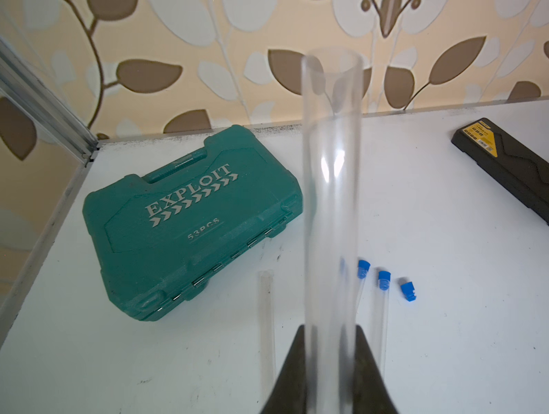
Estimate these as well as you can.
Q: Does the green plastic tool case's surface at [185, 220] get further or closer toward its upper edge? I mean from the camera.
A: further
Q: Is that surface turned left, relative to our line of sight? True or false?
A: true
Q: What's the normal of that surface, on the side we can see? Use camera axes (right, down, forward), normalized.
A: [-0.16, -0.57, -0.81]
